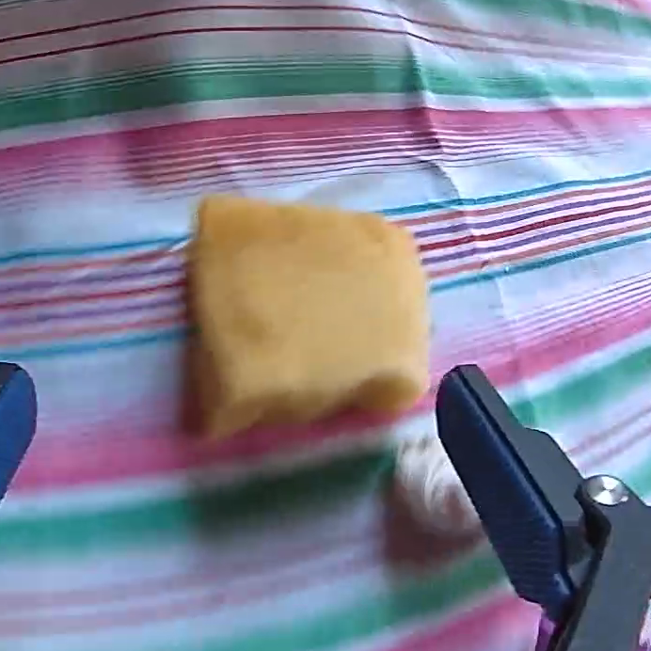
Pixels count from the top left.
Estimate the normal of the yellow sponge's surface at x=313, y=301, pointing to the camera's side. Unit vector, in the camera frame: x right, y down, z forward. [0.40, -0.34, -0.85]
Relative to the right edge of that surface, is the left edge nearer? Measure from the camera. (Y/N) Y
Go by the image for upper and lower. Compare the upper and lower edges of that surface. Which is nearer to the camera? Lower
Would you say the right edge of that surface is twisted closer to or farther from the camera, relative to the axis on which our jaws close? Farther
